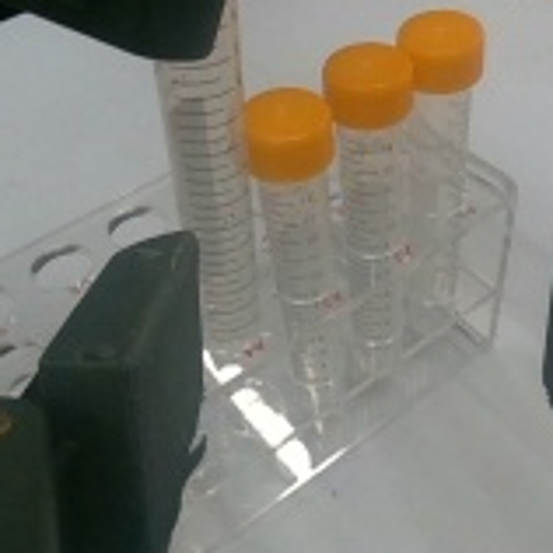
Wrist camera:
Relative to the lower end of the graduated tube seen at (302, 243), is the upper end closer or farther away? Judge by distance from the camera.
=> closer
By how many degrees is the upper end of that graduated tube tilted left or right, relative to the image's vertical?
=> 6° left
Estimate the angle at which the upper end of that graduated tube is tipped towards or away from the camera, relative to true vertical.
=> 1° away from the camera
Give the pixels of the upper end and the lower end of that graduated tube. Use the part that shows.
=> (285, 88) and (320, 394)
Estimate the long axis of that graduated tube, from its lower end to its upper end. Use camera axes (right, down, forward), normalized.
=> (-0.11, -0.69, -0.72)
